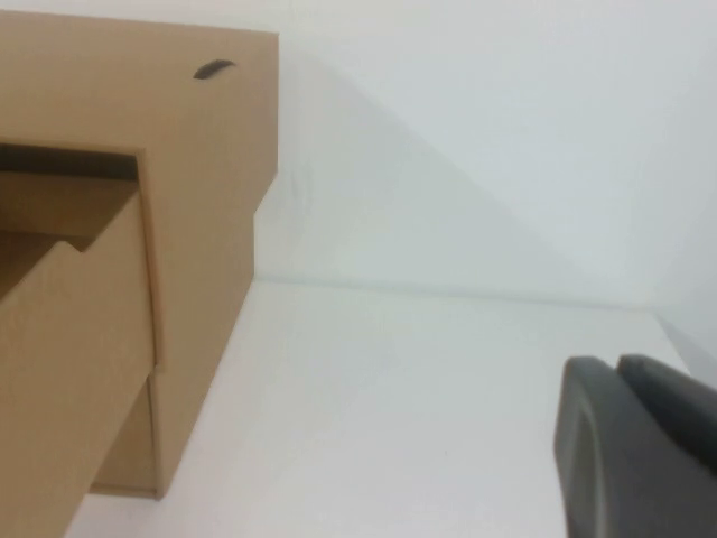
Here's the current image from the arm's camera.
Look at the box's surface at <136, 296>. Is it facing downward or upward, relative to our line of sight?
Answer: downward
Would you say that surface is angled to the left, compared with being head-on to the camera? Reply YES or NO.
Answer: NO
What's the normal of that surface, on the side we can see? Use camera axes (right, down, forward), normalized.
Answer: [0.99, 0.16, -0.02]
